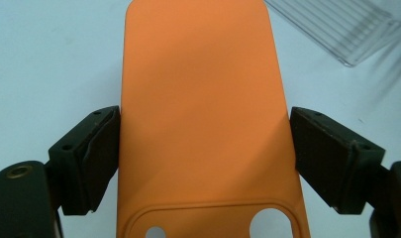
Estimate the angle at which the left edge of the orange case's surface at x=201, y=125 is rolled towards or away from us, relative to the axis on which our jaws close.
0°
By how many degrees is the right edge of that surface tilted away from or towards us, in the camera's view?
away from us by 3°
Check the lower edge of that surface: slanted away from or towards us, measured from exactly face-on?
towards us
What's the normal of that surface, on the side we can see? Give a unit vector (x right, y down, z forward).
[0.04, -0.24, -0.97]
